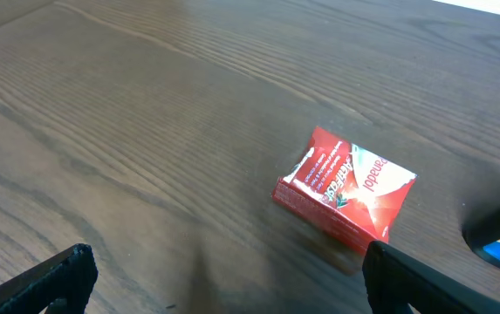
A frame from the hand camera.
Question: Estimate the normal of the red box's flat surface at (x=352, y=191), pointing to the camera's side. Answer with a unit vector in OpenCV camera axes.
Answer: x=0.09, y=-0.51, z=-0.86

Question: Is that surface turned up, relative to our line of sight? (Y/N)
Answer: Y

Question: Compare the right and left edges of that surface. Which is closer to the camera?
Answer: Left

